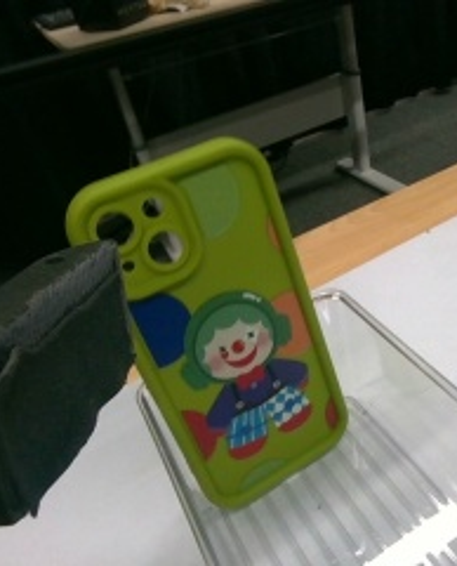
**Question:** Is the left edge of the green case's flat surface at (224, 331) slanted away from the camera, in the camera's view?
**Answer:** No

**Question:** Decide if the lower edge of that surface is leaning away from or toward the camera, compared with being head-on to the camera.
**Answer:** Away from the camera

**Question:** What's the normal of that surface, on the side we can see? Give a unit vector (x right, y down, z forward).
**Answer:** x=0.31, y=0.26, z=-0.91

